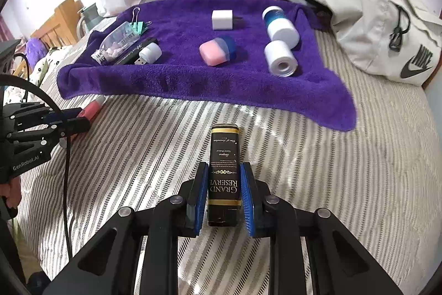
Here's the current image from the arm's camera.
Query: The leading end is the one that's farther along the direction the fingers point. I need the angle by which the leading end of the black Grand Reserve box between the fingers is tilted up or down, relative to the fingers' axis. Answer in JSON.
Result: {"direction": "up", "degrees": 44}
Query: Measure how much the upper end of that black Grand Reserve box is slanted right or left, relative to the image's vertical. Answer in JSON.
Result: {"direction": "right", "degrees": 3}
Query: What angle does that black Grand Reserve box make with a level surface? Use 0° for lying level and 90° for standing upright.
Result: 1°
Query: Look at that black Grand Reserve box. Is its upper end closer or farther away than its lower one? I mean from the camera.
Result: farther away
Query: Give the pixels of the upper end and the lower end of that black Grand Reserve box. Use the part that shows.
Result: column 227, row 124 and column 221, row 226
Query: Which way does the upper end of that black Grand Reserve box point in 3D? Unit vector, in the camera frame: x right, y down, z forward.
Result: [0.06, -0.92, 0.39]
